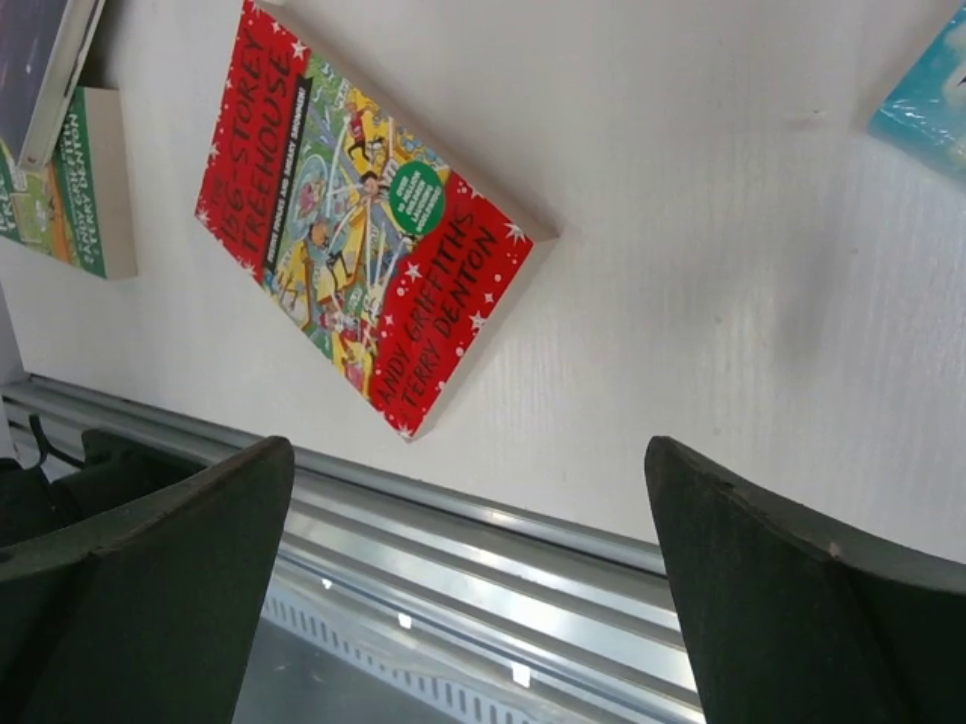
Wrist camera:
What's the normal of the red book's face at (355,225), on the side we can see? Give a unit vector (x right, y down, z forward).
[-0.54, 0.26, -0.80]
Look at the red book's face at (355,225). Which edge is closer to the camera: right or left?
Right
